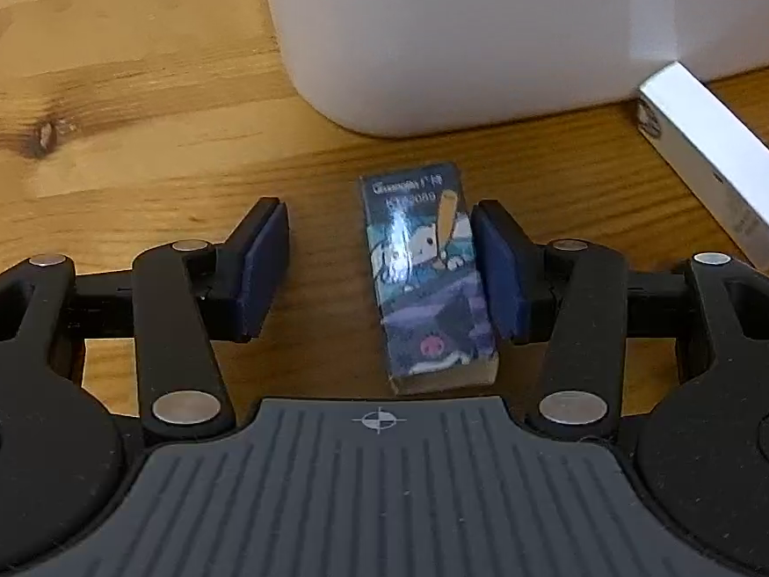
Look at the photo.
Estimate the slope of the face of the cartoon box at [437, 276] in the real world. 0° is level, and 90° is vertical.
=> 6°
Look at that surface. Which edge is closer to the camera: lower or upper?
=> lower
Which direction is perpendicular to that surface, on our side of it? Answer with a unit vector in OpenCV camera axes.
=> (-0.01, -0.26, -0.97)
